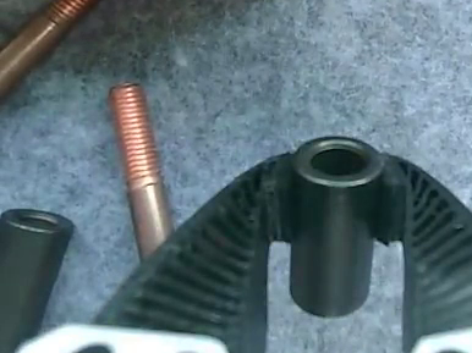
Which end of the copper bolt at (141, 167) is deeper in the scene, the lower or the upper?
The upper end
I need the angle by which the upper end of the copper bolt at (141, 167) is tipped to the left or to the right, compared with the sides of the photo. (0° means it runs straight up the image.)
To the left by 11 degrees
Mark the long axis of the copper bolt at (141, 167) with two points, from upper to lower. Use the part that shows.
(125, 84) and (157, 254)
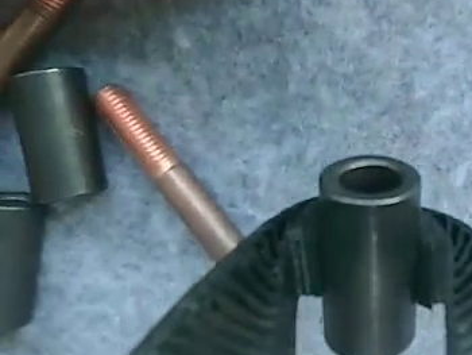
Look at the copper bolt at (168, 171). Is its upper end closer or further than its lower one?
Further
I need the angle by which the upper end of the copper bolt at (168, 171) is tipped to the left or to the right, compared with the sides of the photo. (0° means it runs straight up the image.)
To the left by 39 degrees
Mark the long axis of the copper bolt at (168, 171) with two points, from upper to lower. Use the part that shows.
(101, 88) and (231, 250)
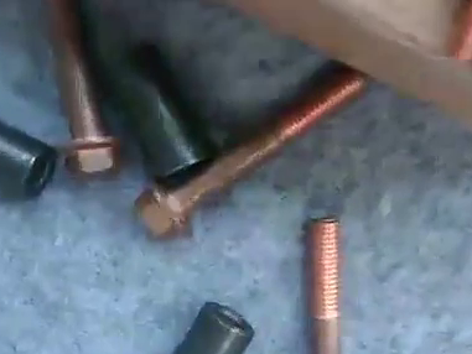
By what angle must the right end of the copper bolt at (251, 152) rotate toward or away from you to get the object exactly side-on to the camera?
Turn it toward me by 7 degrees
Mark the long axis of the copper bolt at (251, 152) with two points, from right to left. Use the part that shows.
(363, 72) and (146, 226)
